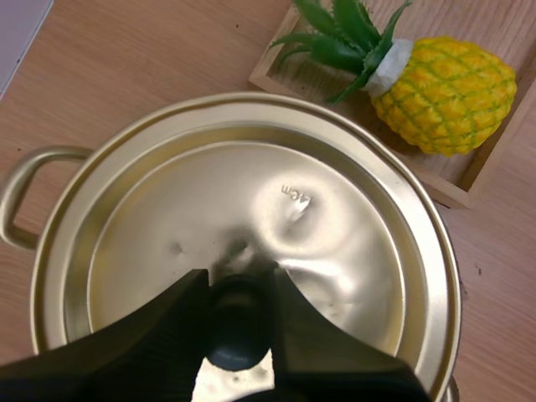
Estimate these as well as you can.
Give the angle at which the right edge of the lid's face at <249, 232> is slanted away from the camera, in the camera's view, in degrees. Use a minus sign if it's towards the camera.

-5

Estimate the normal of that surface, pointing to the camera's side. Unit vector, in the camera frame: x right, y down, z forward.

[-0.03, 0.05, -1.00]

